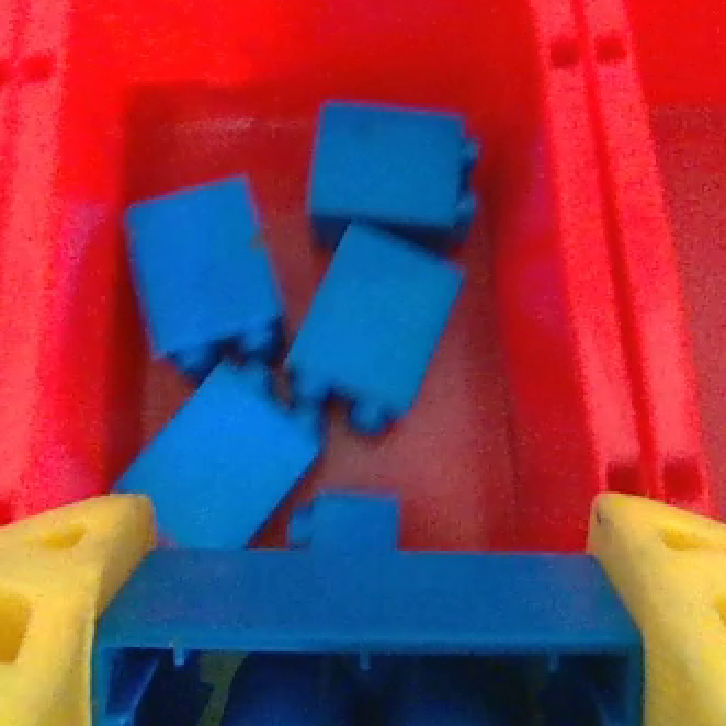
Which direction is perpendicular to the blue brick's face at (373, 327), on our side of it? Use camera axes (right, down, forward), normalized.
(0.07, -0.17, -0.98)

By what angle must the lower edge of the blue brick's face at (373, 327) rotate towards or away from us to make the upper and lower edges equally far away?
turn it 12° away from us

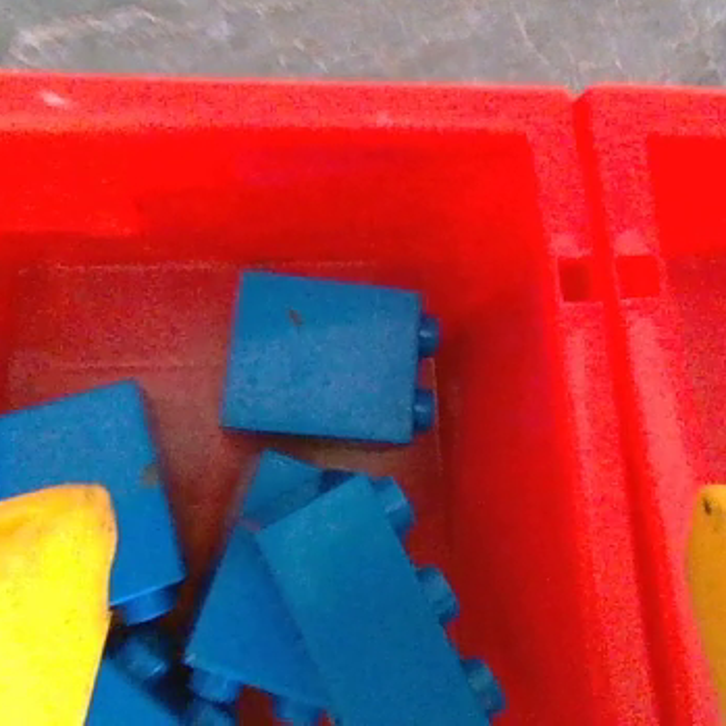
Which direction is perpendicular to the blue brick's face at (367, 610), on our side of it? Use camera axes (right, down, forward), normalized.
(0.21, -0.13, -0.97)

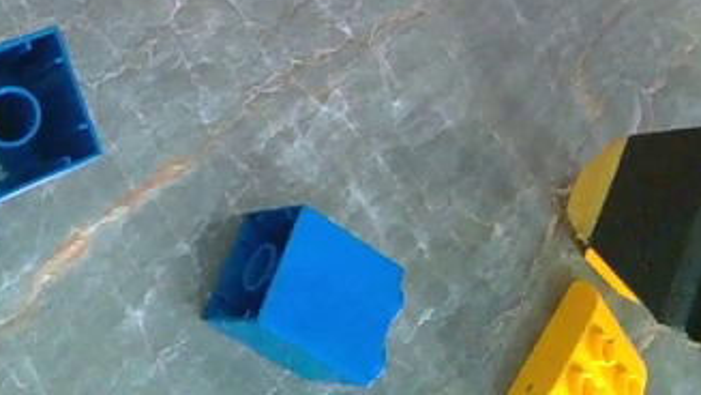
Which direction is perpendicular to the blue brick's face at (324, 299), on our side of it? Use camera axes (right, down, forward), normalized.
(0.59, -0.02, -0.81)

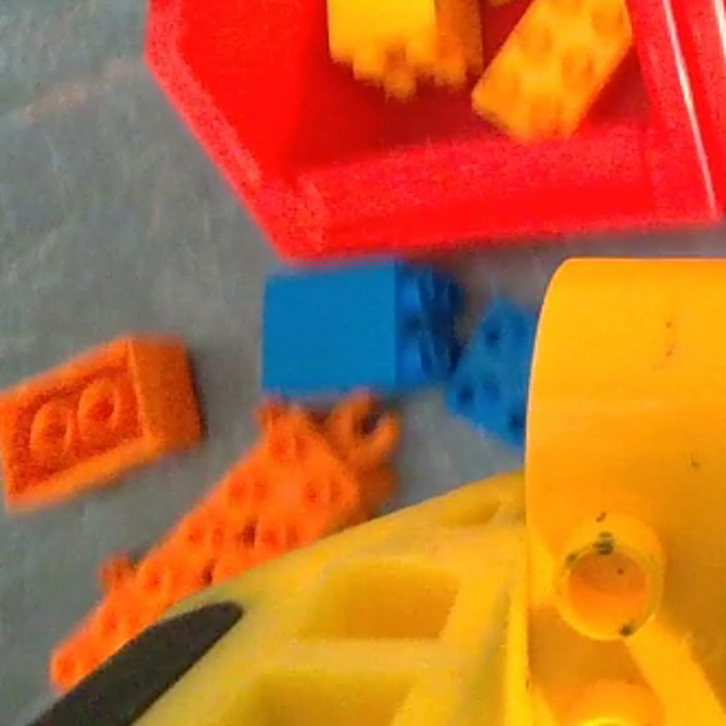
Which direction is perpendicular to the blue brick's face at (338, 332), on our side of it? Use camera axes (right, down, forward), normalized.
(-0.54, -0.04, -0.84)

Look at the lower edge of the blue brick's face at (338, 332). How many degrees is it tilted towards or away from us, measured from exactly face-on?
5° towards

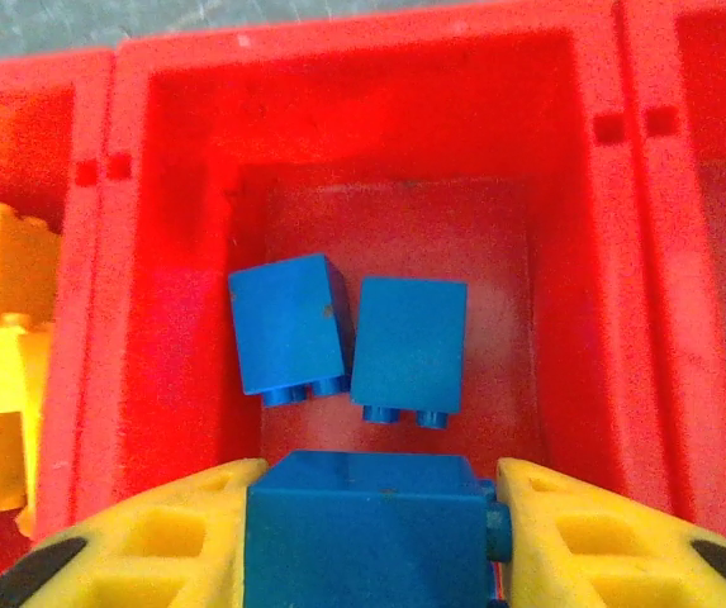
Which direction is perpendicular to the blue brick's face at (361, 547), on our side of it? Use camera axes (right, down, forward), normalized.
(-0.06, -0.12, -0.99)

